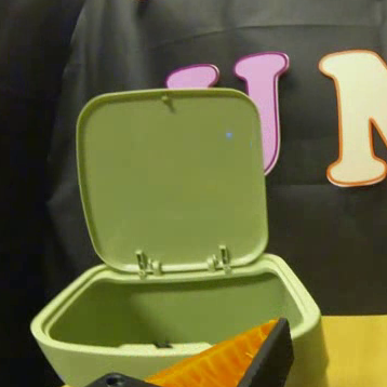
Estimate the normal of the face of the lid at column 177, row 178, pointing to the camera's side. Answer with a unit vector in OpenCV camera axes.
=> x=-0.06, y=0.20, z=-0.98
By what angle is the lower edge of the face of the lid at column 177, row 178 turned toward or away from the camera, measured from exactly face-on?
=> 9 degrees away
